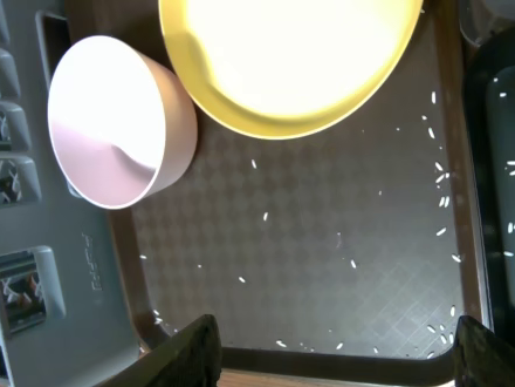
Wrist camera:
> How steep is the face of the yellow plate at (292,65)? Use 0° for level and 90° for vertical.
1°
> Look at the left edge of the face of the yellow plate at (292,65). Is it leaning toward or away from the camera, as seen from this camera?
Away from the camera
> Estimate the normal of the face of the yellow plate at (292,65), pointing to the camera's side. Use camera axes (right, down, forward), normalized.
(-0.54, 0.12, -0.83)
